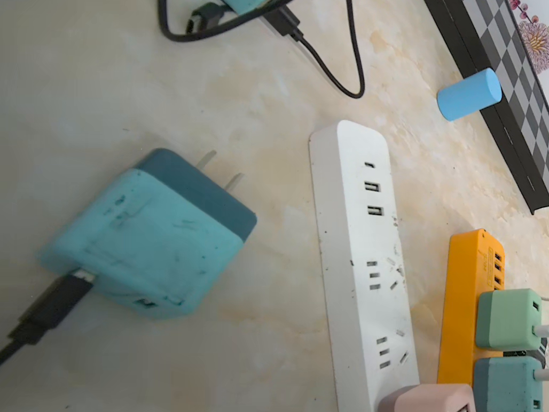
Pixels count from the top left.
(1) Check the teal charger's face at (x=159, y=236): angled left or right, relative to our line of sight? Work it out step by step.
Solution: Normal (right, down, forward): [0.51, -0.22, -0.83]
Result: right
